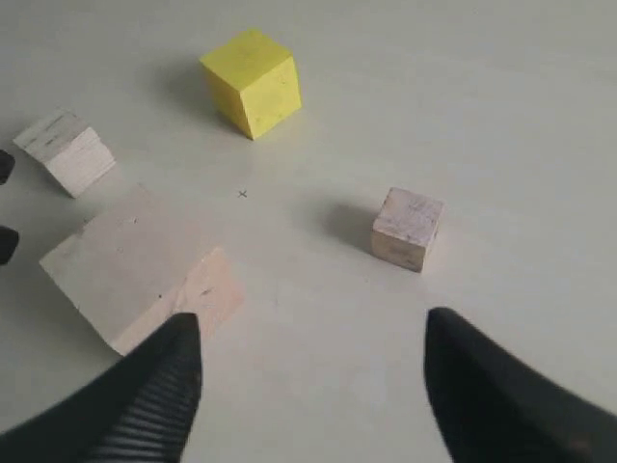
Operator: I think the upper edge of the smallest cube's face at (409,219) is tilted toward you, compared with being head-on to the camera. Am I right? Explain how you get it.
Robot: Normal (right, down, forward): (-0.13, -0.51, -0.85)
Result: No.
